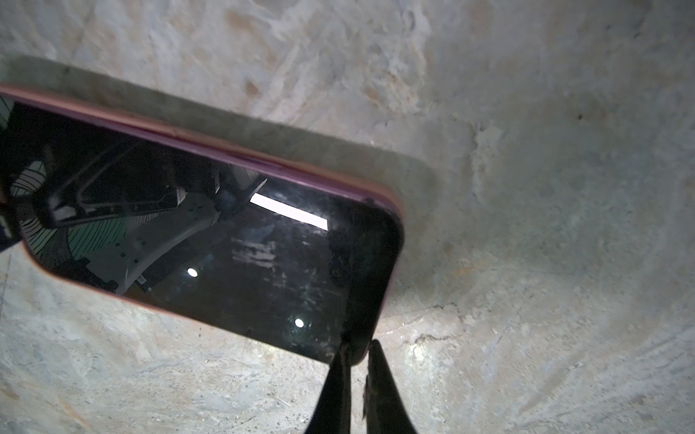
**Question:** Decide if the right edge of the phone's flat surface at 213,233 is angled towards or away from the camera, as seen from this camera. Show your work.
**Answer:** Normal (right, down, forward): x=-0.13, y=0.45, z=-0.88
Result: towards

